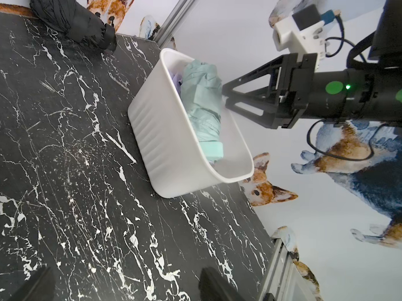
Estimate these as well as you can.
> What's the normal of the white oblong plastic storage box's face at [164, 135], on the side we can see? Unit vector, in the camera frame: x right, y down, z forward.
(-0.60, 0.07, -0.80)
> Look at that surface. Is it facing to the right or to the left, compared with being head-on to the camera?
Left.
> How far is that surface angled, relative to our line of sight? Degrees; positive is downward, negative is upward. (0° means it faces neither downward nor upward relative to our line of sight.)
2
